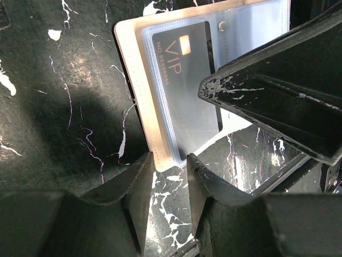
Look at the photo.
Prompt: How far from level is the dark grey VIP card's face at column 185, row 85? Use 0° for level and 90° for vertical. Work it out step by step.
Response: Normal (right, down, forward): x=0.49, y=0.22, z=-0.85
Up: x=0.52, y=0.25, z=-0.81
Result: 3 degrees

